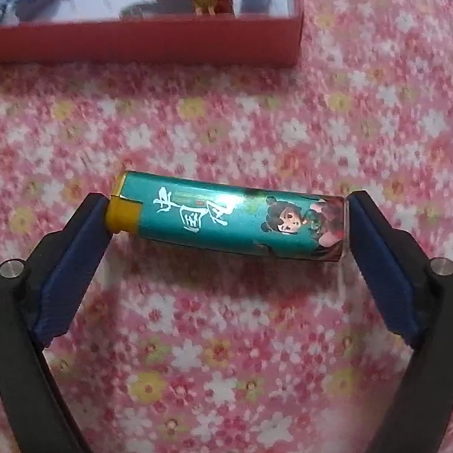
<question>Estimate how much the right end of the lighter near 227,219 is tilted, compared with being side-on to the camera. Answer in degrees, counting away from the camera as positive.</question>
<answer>-4</answer>
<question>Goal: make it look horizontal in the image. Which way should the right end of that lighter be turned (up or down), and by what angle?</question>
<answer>Turn it 8° up.</answer>
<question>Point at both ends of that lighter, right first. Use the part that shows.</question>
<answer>347,231 and 109,198</answer>
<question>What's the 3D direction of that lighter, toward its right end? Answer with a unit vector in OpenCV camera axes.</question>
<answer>x=0.99, y=0.14, z=-0.06</answer>
